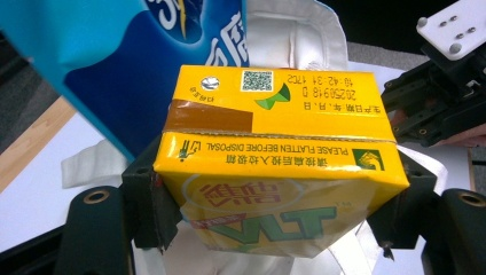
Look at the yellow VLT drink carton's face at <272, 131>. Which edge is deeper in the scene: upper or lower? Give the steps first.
Normal (right, down, forward): (-0.01, -0.49, -0.87)
Result: The upper edge.
